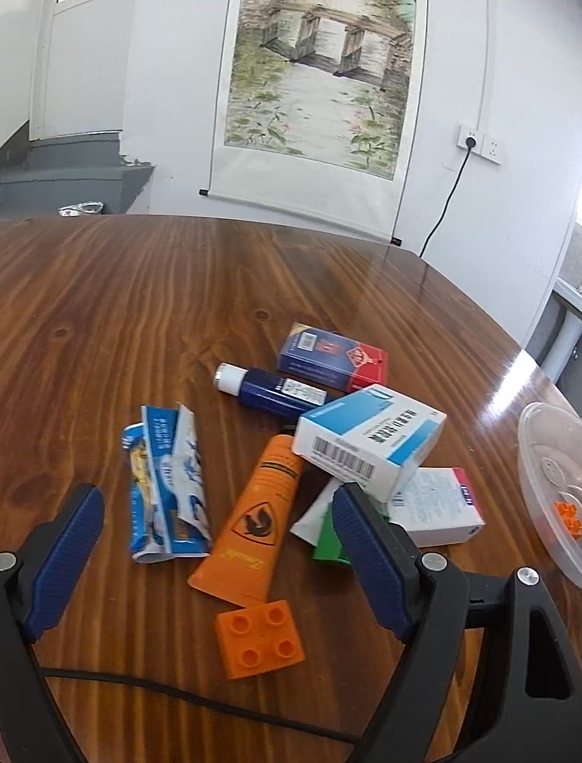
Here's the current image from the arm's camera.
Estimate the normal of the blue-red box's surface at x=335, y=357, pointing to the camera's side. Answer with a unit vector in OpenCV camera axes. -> [0.20, -0.76, -0.62]
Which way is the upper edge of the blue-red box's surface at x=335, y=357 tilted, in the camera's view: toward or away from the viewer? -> Away
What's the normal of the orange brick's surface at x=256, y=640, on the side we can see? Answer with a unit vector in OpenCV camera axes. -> [0.25, -0.77, -0.59]
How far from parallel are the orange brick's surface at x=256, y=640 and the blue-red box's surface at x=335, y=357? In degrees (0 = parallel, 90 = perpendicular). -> 4°
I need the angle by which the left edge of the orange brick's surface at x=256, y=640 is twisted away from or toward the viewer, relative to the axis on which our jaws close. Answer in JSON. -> {"direction": "toward", "degrees": 6}
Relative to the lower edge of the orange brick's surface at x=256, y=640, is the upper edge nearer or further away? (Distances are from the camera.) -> Further away
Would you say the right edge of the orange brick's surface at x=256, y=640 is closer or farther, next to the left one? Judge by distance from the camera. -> Farther
